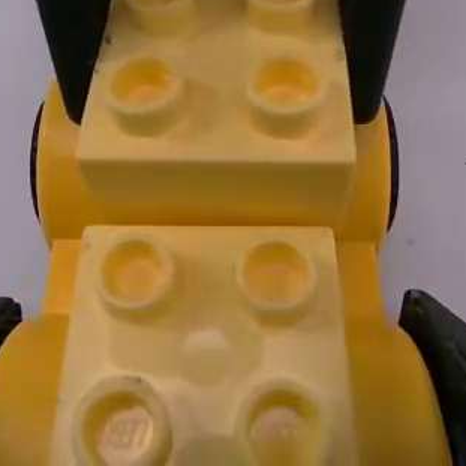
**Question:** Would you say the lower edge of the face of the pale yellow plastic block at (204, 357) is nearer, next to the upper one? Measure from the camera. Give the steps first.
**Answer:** Normal (right, down, forward): [-0.01, -0.38, -0.92]
Result: yes

